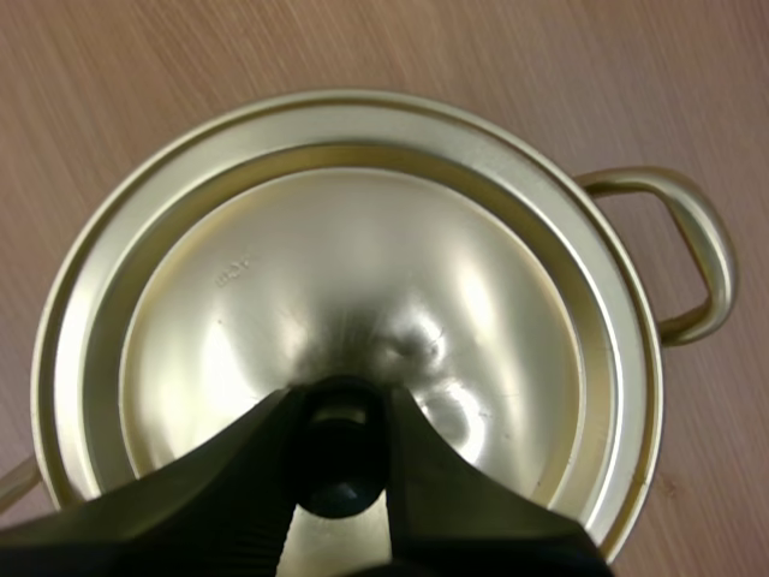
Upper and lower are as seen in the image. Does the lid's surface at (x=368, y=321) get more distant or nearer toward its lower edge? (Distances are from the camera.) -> more distant
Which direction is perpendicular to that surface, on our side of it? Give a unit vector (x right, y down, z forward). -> (0.01, 0.08, -1.00)
